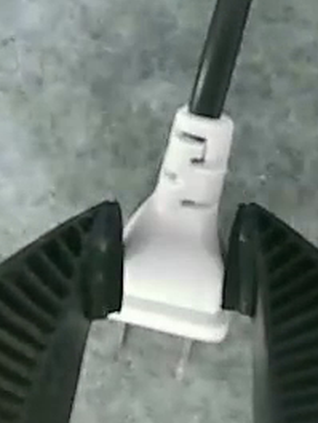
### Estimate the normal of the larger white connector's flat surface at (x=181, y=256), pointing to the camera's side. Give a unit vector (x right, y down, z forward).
(-0.09, 0.37, -0.92)

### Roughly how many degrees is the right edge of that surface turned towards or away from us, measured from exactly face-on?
4 degrees towards

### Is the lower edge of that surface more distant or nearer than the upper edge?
More distant

